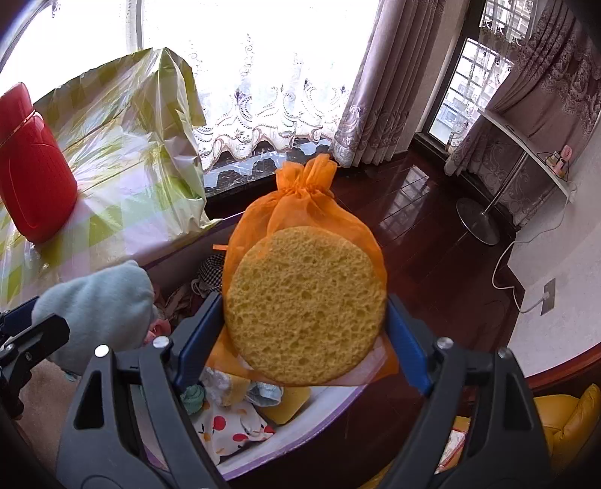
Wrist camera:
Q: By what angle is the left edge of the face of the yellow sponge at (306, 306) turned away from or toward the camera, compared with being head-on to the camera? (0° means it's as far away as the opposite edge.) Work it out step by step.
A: Normal (right, down, forward): x=-0.07, y=-0.36, z=-0.93
Result: Away by 3°
